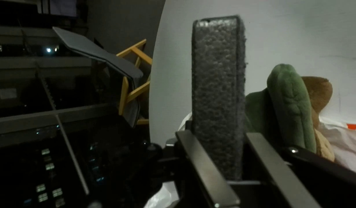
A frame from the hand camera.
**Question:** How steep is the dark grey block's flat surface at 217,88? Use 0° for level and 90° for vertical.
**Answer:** 39°

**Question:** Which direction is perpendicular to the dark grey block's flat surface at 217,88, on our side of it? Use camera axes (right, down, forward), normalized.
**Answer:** (-0.20, 0.03, -0.98)

